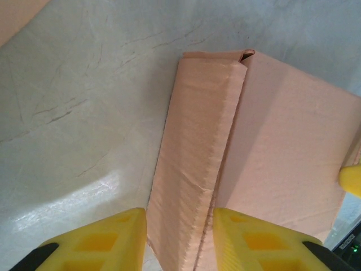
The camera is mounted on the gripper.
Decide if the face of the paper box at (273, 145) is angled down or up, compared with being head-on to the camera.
down

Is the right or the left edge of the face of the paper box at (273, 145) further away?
right

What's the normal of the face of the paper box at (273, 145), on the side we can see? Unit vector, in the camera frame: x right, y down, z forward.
[0.53, 0.25, -0.81]

